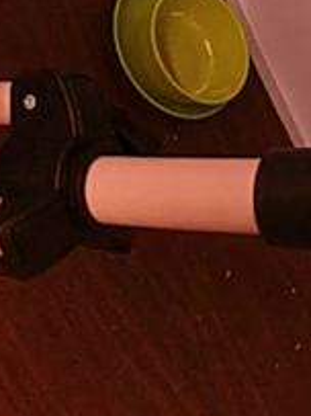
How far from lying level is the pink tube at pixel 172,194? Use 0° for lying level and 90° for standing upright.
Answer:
65°
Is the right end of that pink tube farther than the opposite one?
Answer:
no
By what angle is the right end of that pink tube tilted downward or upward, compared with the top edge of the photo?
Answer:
1° downward
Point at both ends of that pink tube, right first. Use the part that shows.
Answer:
258,195 and 86,191
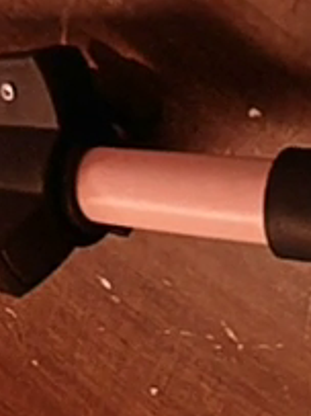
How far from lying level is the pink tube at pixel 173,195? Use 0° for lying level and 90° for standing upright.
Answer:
1°
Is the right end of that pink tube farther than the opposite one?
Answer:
no
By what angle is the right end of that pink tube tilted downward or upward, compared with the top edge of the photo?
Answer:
7° downward
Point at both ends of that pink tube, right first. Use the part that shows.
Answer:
269,206 and 77,182
